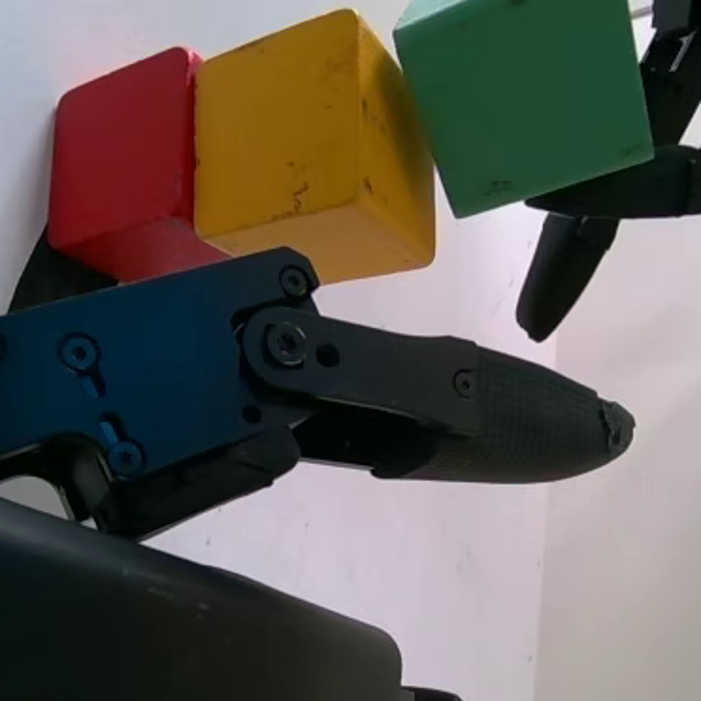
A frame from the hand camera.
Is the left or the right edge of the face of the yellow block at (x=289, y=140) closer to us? Right.
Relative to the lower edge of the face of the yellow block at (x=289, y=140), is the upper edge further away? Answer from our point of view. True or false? True.
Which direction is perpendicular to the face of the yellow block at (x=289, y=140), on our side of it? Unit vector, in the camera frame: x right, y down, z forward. [-0.41, -0.20, -0.89]
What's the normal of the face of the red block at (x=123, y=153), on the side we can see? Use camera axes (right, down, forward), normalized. [-0.45, -0.22, -0.86]
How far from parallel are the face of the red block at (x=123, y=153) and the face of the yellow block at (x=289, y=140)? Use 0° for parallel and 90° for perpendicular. 3°.
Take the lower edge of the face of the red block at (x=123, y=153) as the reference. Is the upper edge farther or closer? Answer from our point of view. Farther.
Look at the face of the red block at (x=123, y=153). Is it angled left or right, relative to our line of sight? Left.
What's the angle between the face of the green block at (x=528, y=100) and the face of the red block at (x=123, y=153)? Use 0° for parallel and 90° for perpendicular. 49°.
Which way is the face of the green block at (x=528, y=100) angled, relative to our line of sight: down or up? Down.
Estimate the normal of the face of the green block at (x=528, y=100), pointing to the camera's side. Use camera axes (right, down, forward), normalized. [-0.21, 0.56, -0.80]
